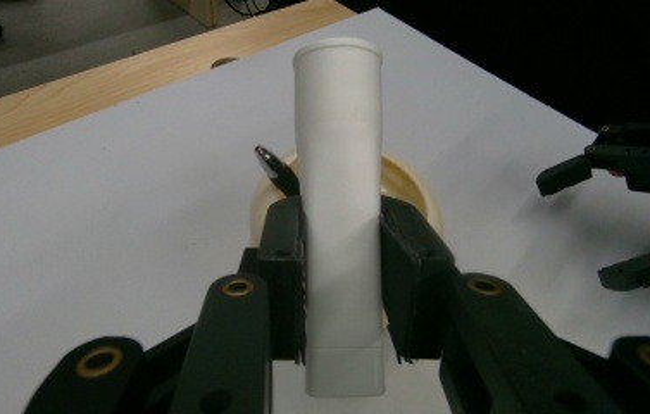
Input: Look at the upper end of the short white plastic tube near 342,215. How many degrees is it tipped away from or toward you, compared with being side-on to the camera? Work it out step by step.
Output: Ends: upper 337,37; lower 346,396
Axis, lower to upper (right, down, forward): x=-0.02, y=-0.99, z=0.12
Result: Away by 7°.
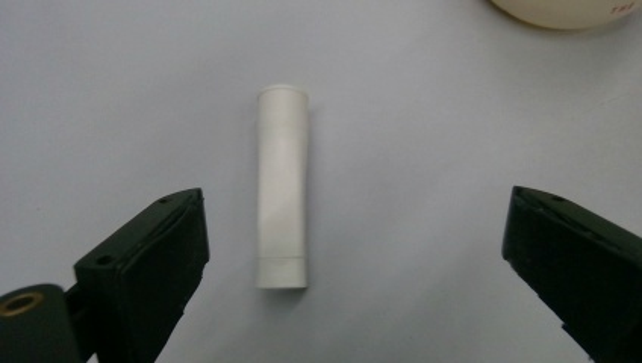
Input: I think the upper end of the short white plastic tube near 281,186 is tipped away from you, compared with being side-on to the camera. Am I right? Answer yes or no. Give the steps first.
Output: Ends: upper 283,85; lower 279,288
Axis, lower to upper (right, down, forward): x=-0.02, y=-0.96, z=0.28
Result: Yes.
